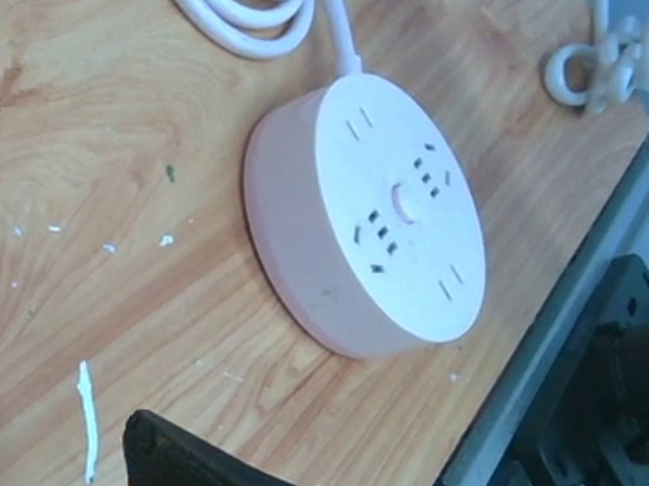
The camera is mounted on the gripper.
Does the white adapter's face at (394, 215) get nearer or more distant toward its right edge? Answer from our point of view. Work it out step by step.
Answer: Normal (right, down, forward): x=0.82, y=-0.29, z=-0.50
Result: more distant
